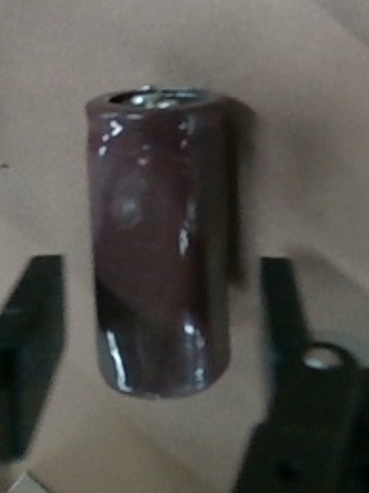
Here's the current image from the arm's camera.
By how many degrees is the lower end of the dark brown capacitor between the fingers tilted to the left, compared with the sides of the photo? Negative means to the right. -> -3
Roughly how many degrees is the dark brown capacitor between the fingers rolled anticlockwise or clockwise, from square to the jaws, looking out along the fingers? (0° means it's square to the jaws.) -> Anticlockwise by 1°
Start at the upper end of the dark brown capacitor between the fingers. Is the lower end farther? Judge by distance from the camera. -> Yes
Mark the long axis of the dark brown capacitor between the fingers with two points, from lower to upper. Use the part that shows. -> <166, 397> and <151, 88>
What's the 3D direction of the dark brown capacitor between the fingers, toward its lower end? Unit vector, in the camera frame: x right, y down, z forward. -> (0.05, 0.94, 0.32)
